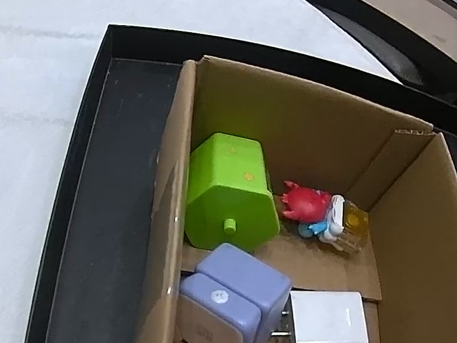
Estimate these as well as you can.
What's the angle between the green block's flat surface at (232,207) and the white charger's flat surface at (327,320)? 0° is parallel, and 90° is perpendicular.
71°.
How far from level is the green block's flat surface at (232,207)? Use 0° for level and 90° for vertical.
75°.
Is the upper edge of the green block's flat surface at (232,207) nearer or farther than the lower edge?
Nearer.
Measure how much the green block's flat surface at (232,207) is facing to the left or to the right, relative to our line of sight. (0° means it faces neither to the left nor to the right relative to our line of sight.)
To the right by 1°.
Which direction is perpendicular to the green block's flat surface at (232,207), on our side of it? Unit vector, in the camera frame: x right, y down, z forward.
(0.01, 0.56, -0.83)
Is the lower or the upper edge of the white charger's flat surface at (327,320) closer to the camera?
The lower edge.
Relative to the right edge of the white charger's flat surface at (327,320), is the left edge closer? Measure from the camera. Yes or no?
Yes.
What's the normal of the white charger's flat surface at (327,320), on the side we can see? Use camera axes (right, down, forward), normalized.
(0.14, -0.60, -0.79)
